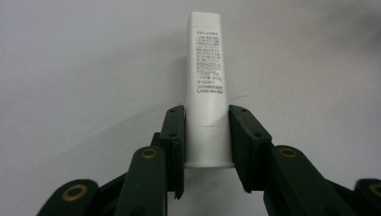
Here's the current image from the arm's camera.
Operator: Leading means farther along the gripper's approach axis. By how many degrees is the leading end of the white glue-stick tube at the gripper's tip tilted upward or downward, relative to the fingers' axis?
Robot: upward by 57°
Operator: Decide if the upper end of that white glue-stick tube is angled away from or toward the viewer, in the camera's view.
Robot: away from the viewer
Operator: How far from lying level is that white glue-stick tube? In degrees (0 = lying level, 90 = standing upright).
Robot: 8°
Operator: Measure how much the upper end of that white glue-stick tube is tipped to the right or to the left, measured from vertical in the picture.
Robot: to the left by 1°
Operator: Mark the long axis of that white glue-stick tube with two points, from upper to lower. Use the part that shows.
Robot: (x=206, y=10) and (x=209, y=167)
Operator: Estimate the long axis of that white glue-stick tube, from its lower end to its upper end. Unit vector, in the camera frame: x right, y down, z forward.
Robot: x=0.01, y=-0.97, z=0.26
